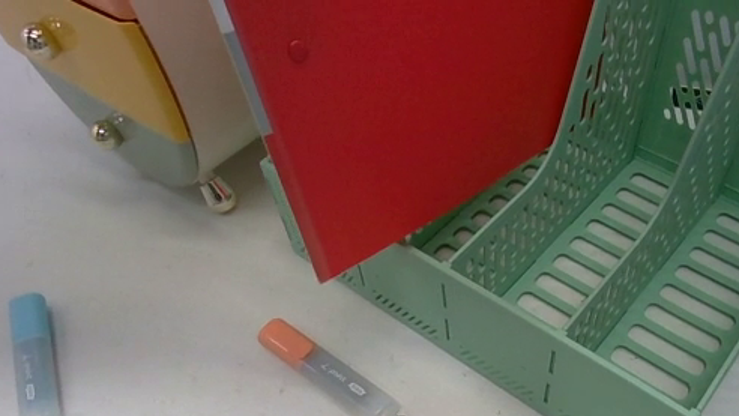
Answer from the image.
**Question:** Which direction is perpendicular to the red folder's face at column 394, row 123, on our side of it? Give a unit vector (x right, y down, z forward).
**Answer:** (0.64, 0.38, -0.66)

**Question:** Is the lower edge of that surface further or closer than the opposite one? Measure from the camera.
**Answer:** further

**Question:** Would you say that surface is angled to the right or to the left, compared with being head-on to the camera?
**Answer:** right

